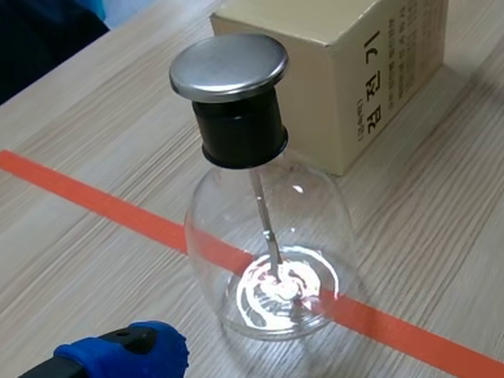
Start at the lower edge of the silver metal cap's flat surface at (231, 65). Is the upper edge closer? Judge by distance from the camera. Nope
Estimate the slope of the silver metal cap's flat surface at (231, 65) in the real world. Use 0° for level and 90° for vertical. 2°
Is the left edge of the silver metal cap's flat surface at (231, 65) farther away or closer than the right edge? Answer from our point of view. Farther away
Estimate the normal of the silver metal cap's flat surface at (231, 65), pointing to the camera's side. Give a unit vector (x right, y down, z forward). x=-0.18, y=-0.72, z=-0.66
